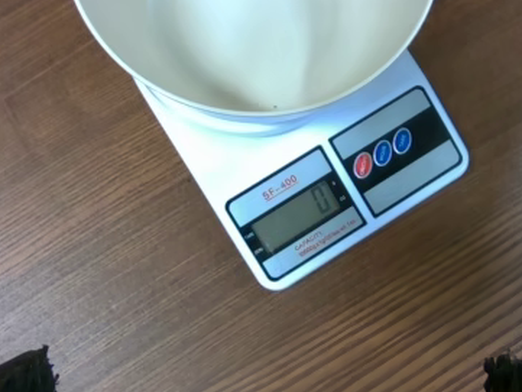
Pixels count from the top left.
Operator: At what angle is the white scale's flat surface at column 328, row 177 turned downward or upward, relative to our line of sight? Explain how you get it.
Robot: Normal (right, down, forward): (0.06, -0.02, -1.00)
Result: 3° upward
